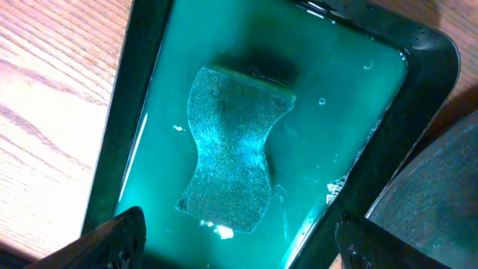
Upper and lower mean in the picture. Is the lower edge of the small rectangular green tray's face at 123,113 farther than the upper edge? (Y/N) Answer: Y
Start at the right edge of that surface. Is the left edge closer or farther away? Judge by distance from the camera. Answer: closer
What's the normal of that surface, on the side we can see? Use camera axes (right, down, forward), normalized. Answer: [0.91, 0.41, -0.11]
